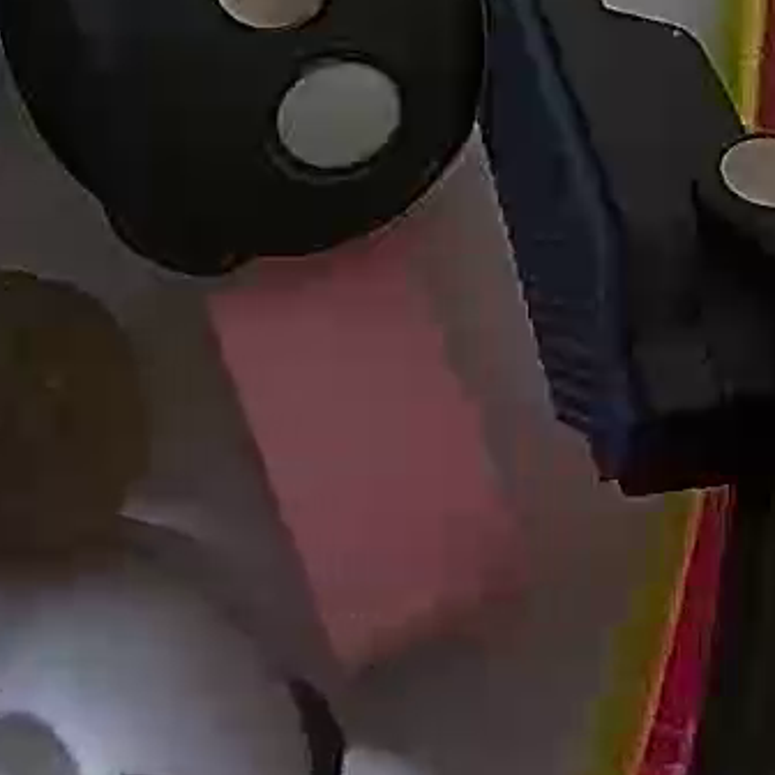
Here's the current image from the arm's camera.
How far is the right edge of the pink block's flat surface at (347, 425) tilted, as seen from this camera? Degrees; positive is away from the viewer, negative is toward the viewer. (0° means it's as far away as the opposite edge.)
-4
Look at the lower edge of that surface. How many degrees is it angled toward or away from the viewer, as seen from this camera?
Toward by 4 deg.
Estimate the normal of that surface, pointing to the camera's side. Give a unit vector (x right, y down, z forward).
x=-0.05, y=-0.09, z=-0.99
